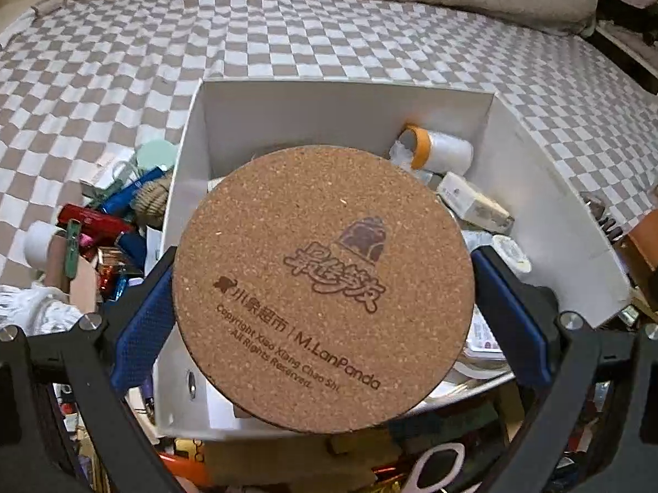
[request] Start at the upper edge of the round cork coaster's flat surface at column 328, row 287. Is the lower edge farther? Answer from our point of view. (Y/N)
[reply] N
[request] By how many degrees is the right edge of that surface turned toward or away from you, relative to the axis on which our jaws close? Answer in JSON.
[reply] {"direction": "away", "degrees": 3}
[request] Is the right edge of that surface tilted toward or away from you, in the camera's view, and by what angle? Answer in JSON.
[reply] {"direction": "away", "degrees": 4}
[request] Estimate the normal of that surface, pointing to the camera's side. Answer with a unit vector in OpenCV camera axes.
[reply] (0.07, -0.35, -0.93)
